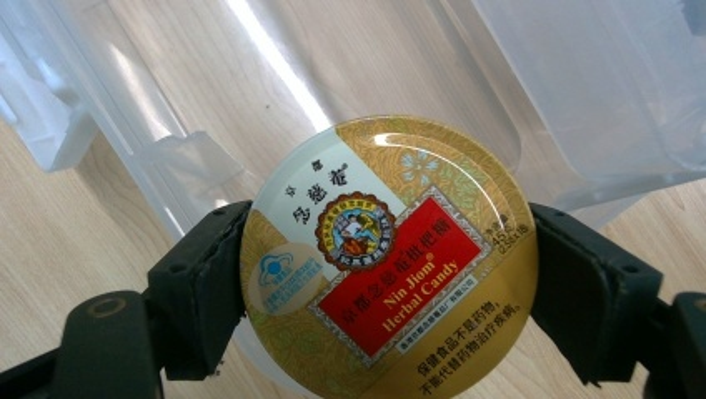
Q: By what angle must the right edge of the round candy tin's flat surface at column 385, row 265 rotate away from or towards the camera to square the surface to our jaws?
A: Turn it away from the camera by 1°.
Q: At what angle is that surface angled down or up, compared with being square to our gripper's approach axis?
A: Up by 14°.
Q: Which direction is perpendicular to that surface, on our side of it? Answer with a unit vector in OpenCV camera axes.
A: (0.00, 0.06, -1.00)
